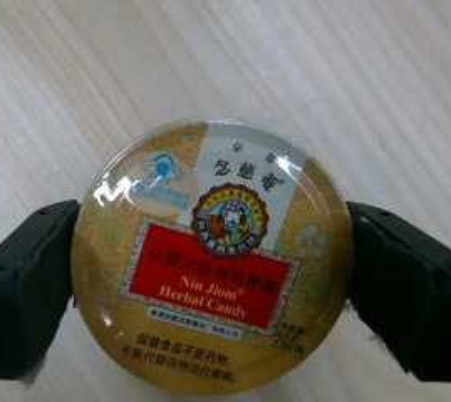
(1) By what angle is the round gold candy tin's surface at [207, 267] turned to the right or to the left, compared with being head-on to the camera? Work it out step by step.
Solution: Normal (right, down, forward): [0.20, 0.14, -0.97]
Result: 9° right.
